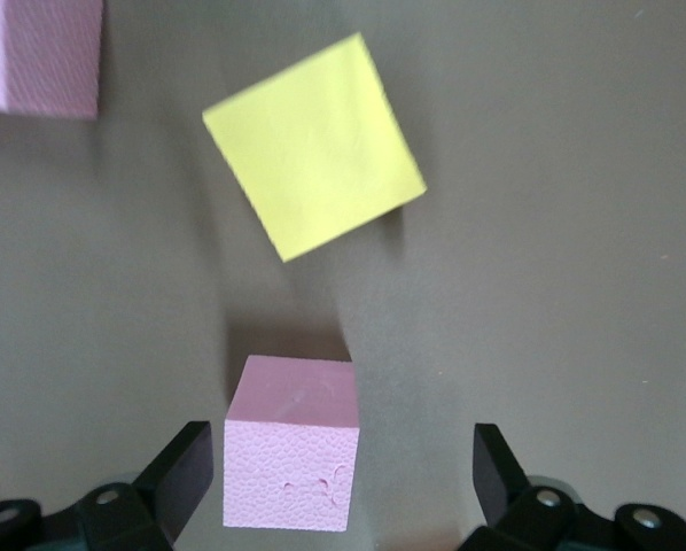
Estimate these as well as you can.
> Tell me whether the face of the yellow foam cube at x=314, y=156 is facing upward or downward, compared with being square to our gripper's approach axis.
Downward.
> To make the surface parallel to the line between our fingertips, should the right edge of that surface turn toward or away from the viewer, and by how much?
Turn it toward the viewer by 4°.
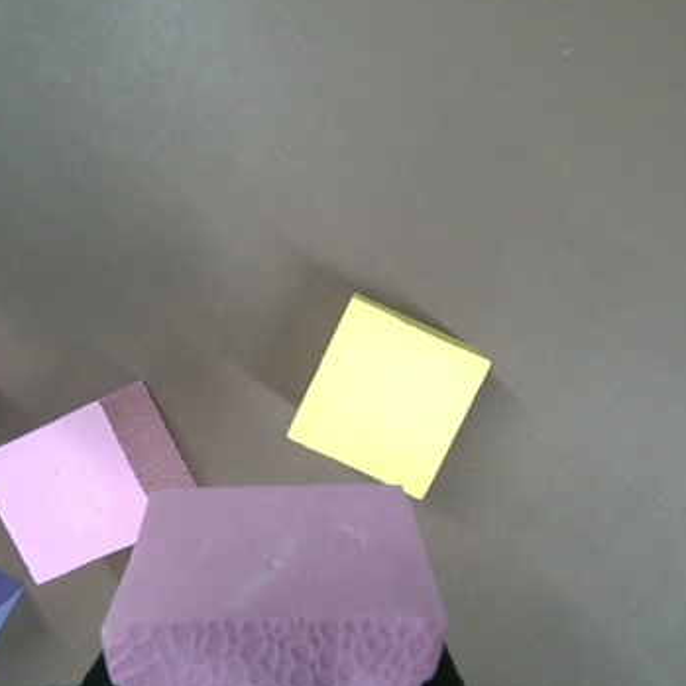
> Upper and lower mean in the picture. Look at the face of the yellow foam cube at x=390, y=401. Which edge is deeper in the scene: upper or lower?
The lower edge.
